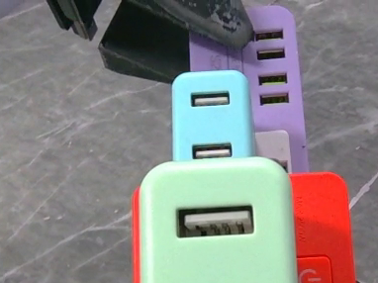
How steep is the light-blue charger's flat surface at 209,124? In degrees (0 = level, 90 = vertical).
16°
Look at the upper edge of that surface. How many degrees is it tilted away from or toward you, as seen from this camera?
28° away
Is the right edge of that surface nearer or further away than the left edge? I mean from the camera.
Nearer
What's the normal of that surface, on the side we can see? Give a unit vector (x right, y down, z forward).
x=-0.20, y=-0.43, z=-0.88
